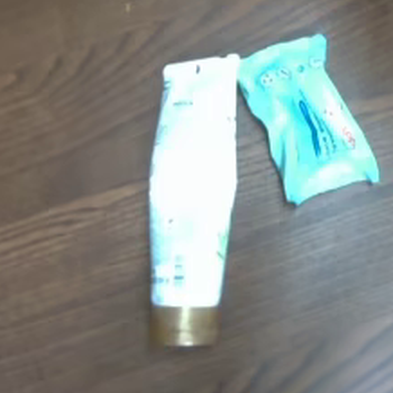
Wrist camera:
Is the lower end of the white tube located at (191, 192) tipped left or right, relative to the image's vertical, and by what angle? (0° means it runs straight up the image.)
Left by 3°.
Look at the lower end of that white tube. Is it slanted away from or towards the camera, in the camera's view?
Towards the camera.
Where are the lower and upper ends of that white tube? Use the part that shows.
(183, 345) and (199, 52)
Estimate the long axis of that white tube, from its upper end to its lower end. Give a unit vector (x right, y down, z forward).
(-0.04, 0.98, -0.18)
